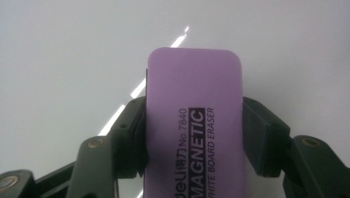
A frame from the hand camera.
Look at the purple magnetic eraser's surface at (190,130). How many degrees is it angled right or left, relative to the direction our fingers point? 2 degrees right
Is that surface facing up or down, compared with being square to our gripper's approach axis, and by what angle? 24 degrees up
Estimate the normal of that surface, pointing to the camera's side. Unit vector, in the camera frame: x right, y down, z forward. [0.03, -0.12, -0.99]
